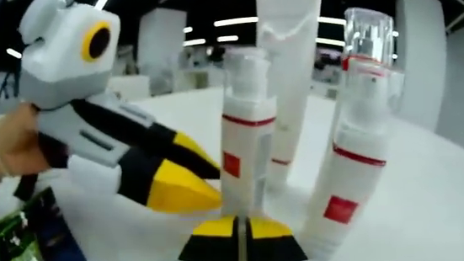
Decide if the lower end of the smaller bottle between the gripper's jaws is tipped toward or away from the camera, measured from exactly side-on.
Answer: away from the camera
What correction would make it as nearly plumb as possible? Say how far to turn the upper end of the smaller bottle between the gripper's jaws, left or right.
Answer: turn it right by 2 degrees
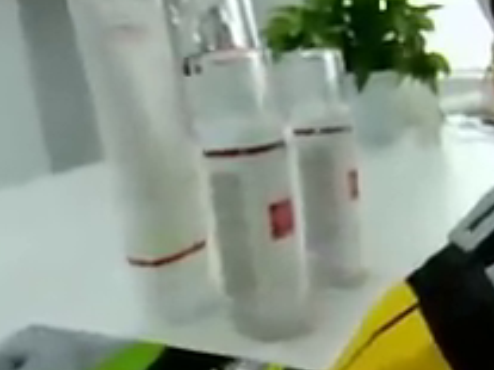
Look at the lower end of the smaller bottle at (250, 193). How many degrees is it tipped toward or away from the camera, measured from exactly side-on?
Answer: away from the camera by 7 degrees
